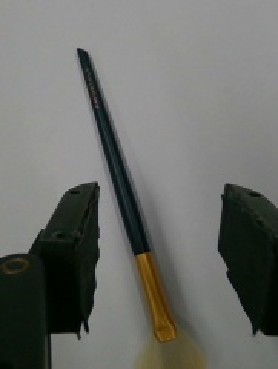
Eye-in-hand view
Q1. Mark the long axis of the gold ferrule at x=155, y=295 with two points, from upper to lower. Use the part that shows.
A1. x=143, y=253 and x=167, y=340

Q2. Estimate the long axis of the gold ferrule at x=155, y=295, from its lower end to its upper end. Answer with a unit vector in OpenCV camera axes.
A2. [-0.27, -0.93, 0.26]

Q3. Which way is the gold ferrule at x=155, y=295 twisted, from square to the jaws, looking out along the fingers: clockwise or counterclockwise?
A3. counterclockwise

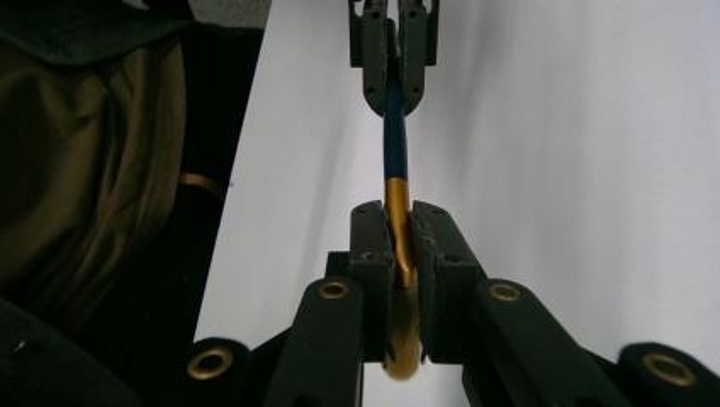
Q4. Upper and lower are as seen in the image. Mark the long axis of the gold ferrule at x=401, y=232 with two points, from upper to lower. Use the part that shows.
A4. x=393, y=178 and x=408, y=287

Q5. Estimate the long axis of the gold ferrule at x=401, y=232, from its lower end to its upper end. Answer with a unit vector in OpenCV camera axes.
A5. [-0.06, -0.85, 0.53]

